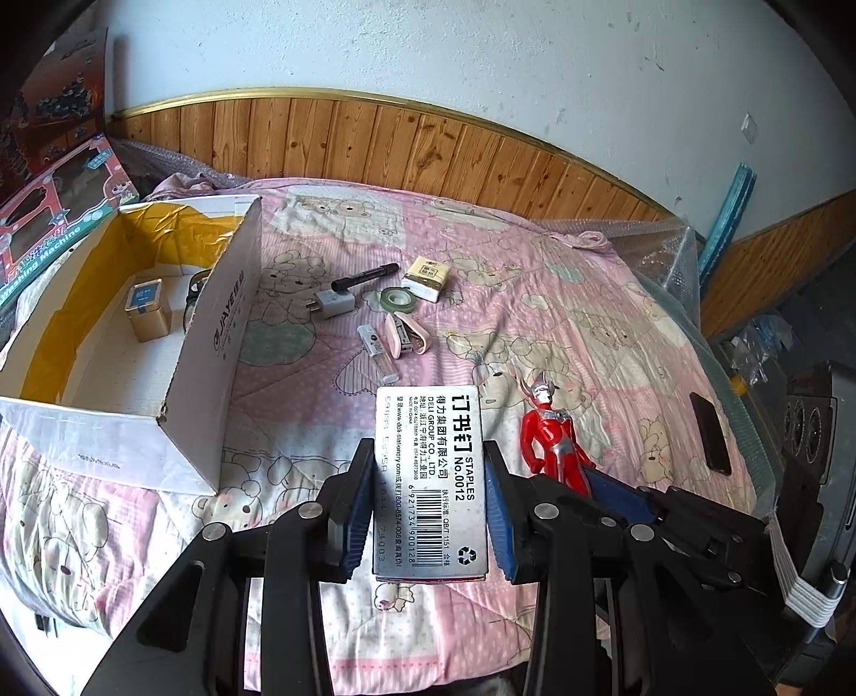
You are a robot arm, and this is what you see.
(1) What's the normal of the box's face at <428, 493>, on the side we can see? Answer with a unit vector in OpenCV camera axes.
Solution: (0.00, -0.49, -0.87)
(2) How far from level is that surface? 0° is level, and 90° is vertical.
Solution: 21 deg.
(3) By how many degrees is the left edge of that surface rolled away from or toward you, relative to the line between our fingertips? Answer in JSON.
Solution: {"direction": "away", "degrees": 1}
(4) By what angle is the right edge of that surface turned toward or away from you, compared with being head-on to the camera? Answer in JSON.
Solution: {"direction": "none", "degrees": 0}
